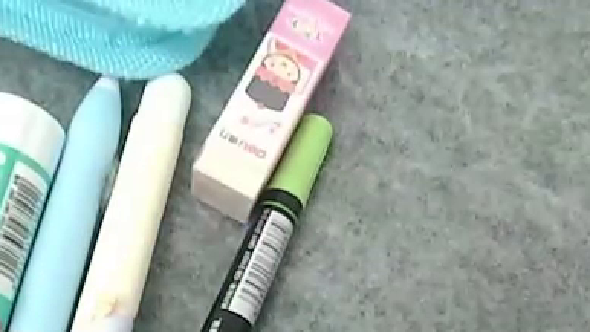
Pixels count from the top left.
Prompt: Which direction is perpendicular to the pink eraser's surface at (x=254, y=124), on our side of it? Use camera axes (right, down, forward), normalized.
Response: (0.17, -0.46, -0.87)

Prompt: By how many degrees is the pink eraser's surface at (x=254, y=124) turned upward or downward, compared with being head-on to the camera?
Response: 31° up

